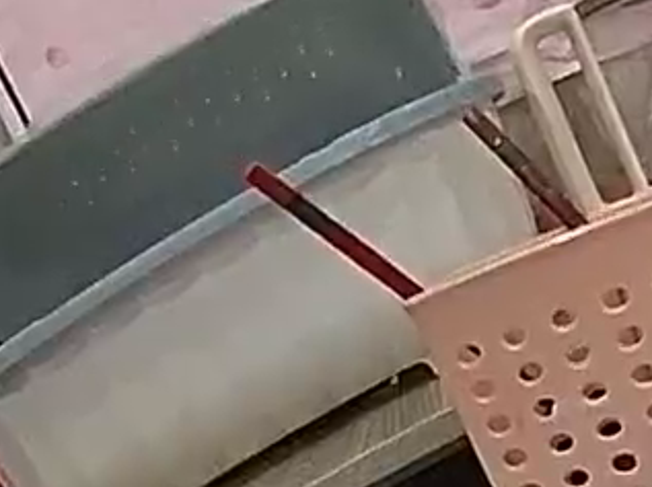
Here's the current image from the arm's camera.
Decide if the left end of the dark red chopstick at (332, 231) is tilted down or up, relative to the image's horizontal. Up.
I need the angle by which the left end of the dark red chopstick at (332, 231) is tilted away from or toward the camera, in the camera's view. Toward by 1°.
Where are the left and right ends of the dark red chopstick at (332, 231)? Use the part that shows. (246, 168) and (417, 296)
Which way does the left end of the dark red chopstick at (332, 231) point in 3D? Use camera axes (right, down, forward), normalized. [-0.78, -0.62, -0.02]
